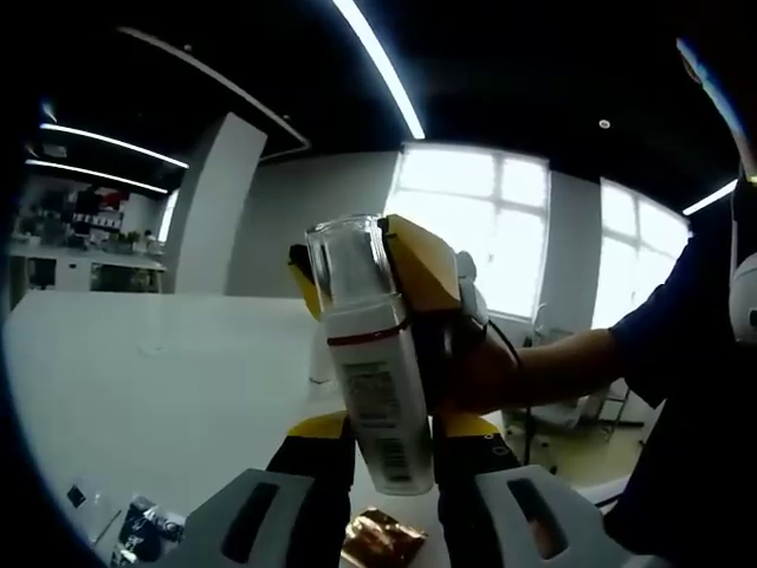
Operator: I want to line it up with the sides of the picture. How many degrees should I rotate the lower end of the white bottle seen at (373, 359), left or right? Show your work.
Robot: Ends: lower (411, 496); upper (342, 218)
Result: turn it left by 14°
